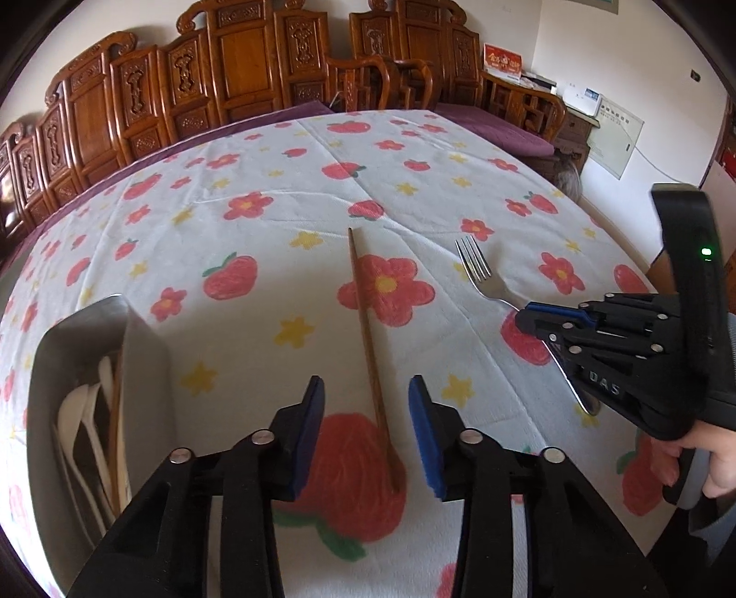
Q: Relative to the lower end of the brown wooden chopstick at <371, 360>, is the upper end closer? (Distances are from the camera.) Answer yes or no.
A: No
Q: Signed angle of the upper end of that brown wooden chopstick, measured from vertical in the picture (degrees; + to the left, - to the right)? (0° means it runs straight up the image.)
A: 10
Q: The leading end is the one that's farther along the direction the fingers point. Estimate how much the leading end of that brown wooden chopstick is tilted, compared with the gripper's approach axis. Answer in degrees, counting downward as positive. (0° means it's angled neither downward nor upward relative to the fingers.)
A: -41
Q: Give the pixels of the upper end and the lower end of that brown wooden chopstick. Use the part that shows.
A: <348, 228> and <395, 492>
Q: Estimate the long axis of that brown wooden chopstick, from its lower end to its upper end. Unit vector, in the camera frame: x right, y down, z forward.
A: [-0.16, -0.79, 0.59]
